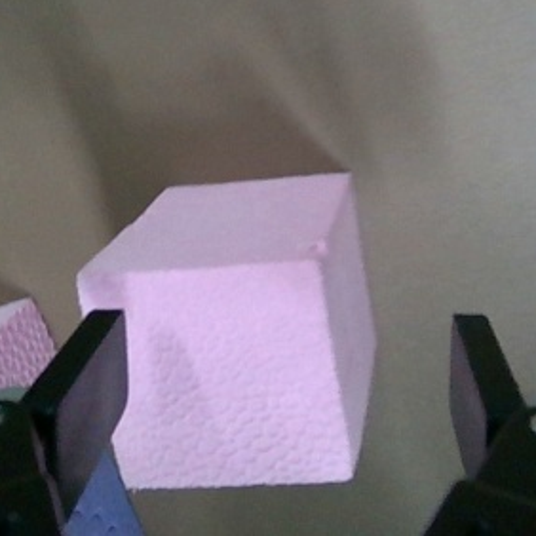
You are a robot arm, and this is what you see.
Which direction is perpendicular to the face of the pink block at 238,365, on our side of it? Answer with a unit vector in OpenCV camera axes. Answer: (-0.21, 0.39, -0.89)
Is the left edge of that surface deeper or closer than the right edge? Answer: deeper
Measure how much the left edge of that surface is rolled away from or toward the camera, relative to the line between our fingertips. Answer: away by 7°
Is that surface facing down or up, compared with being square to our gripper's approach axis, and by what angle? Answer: down by 5°
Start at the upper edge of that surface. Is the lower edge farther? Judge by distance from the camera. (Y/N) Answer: Y
